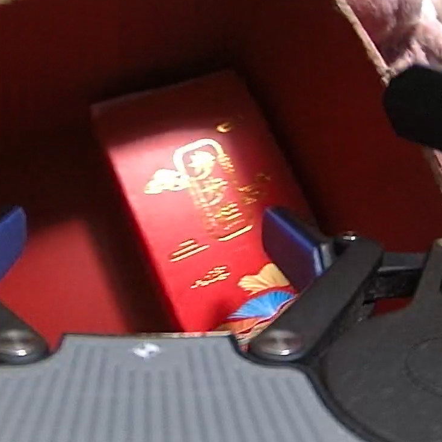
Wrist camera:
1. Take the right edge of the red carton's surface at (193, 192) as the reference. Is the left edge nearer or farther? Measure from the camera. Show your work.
Normal (right, down, forward): [0.27, -0.18, -0.95]
Result: Nearer.
